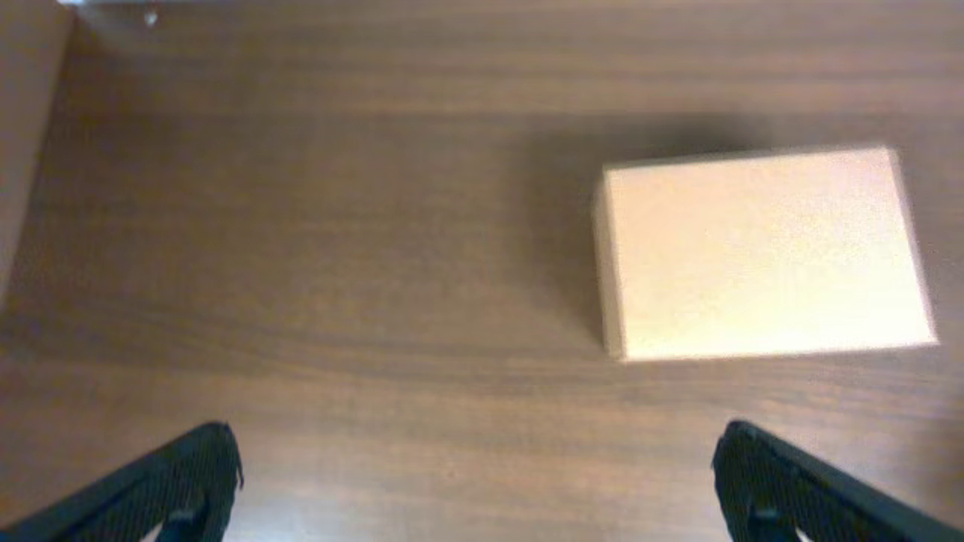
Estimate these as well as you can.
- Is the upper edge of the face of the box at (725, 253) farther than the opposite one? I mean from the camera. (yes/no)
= yes
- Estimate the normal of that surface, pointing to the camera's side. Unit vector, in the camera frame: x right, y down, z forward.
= (-0.21, -0.19, -0.96)
